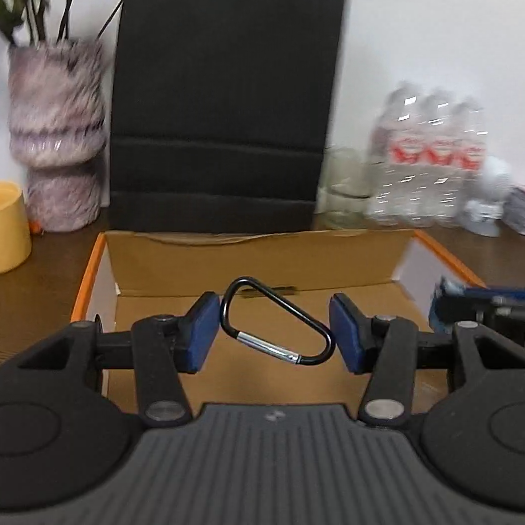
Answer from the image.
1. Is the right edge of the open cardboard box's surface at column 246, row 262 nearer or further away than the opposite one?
Further away
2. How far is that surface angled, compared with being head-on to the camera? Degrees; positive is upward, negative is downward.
-33
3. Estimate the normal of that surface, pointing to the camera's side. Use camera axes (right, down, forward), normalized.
(0.21, 0.53, -0.82)
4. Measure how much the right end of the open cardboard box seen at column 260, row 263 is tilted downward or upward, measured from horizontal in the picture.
Upward by 2°
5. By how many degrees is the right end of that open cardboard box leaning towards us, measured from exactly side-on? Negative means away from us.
-15
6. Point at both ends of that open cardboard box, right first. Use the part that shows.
column 417, row 254 and column 103, row 265
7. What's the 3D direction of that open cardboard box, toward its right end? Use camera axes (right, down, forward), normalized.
(0.97, -0.04, 0.23)
